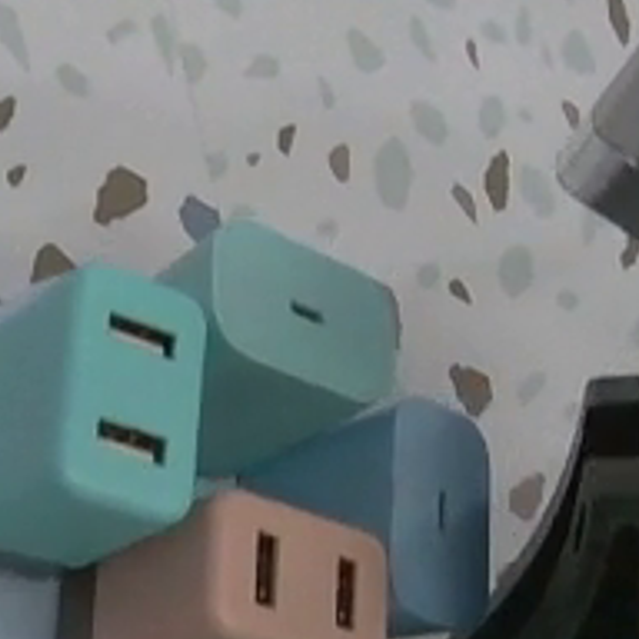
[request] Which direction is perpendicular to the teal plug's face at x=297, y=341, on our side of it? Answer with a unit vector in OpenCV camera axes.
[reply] x=0.70, y=-0.34, z=-0.63
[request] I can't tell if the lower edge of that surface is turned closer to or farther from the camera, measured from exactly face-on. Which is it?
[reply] Closer
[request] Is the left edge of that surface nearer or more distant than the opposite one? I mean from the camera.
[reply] Nearer
